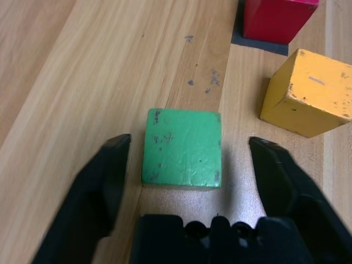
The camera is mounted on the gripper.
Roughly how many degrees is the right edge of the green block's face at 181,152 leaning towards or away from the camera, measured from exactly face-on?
3° away from the camera
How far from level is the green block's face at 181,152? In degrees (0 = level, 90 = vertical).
1°
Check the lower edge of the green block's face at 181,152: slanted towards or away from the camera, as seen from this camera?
towards the camera
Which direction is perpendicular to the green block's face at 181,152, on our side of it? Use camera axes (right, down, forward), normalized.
x=0.03, y=-0.33, z=-0.94
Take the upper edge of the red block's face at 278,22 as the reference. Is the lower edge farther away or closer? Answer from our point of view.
farther away
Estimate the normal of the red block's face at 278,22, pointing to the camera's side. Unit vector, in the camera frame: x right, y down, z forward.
x=-0.16, y=0.93, z=-0.33
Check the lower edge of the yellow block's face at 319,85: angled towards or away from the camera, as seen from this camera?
towards the camera
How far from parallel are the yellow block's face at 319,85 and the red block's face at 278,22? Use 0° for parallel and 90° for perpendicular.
89°
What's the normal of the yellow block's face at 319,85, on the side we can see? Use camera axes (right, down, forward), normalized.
x=0.04, y=-0.32, z=-0.95
